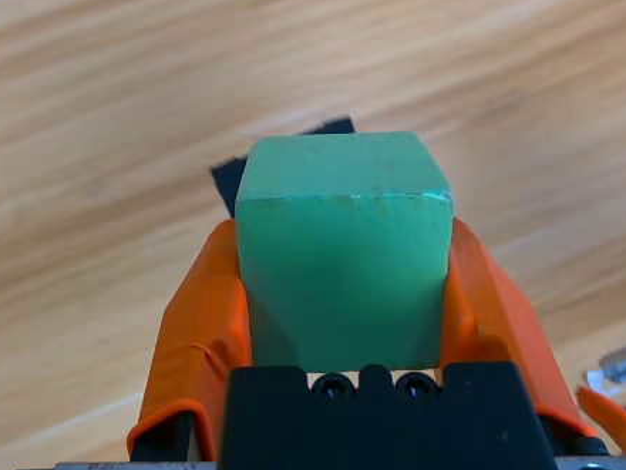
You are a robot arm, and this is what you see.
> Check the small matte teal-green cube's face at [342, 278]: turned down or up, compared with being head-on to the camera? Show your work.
Normal (right, down, forward): [0.01, 0.43, -0.90]
Result: down
